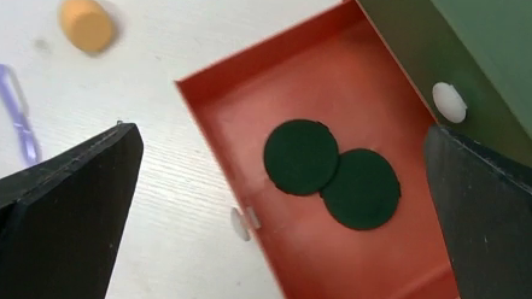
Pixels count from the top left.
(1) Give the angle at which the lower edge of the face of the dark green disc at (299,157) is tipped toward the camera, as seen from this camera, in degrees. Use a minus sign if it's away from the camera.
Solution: 8
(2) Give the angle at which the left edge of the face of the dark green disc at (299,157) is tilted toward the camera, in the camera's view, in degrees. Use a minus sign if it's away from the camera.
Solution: 0
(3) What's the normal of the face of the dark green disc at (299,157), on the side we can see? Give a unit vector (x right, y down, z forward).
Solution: [-0.07, -0.15, -0.99]
